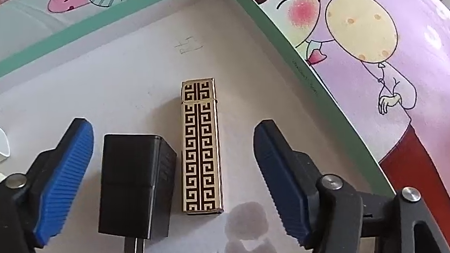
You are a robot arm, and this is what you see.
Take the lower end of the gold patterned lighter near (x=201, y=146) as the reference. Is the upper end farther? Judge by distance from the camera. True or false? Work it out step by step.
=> Ends: upper (x=198, y=78); lower (x=203, y=214)
Axis, lower to upper (right, down, forward): (-0.08, -0.92, 0.38)
Result: true
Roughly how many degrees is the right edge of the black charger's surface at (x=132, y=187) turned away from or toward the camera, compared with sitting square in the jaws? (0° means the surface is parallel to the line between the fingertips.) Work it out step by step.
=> Normal (right, down, forward): (-0.03, -0.26, -0.96)
Line between the fingertips: (0.98, -0.02, 0.19)
Result: 12° toward
